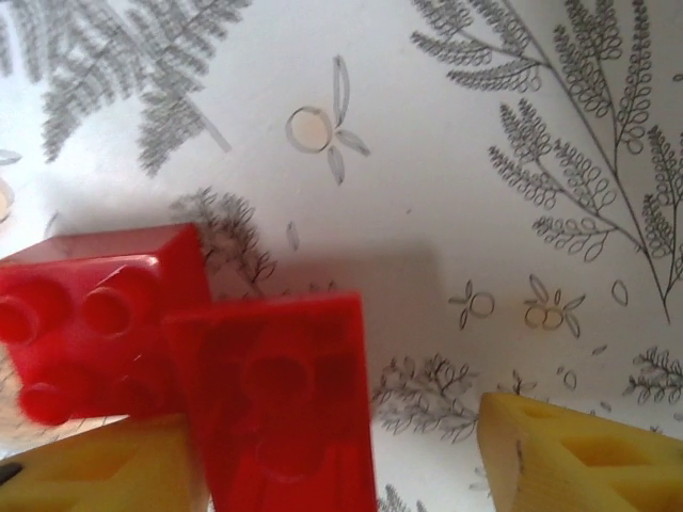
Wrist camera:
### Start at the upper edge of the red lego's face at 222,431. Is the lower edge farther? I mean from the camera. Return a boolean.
true

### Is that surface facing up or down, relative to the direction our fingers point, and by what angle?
8 deg up

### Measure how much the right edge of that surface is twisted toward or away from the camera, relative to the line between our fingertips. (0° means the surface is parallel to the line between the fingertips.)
1 deg away

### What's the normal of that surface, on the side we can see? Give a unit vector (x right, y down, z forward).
x=0.02, y=0.29, z=-0.96

